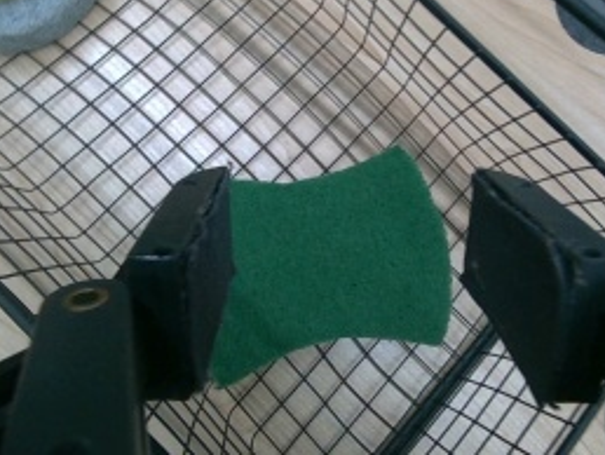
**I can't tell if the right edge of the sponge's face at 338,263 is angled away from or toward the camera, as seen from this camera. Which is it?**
away

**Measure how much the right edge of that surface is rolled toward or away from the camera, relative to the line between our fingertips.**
5° away

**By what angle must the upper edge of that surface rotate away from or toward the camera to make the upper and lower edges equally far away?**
turn it 2° toward the camera

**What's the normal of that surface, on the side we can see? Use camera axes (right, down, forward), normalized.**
(0.09, -0.11, -0.99)

